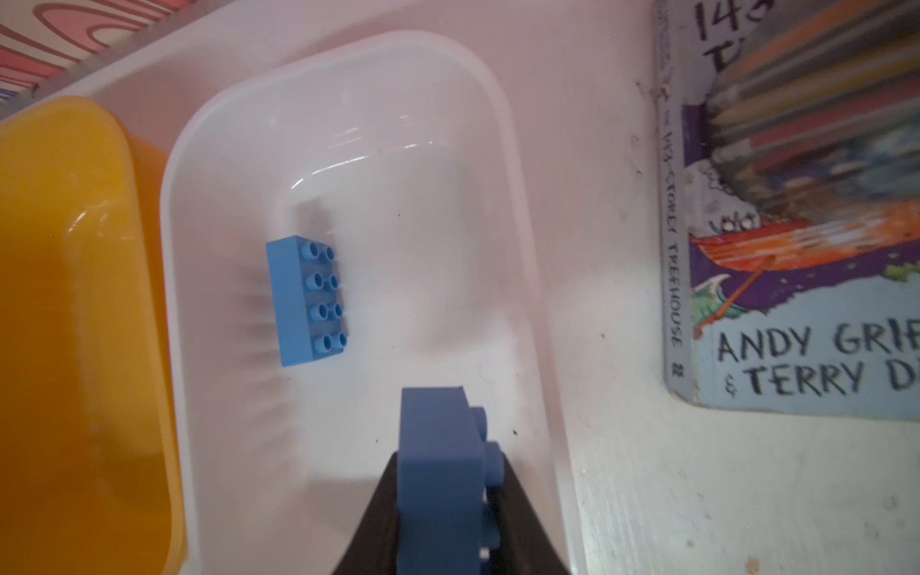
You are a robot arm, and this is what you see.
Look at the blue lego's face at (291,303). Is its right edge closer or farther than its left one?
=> closer
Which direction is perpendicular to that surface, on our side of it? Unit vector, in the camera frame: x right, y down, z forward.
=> x=-0.16, y=-0.03, z=-0.99
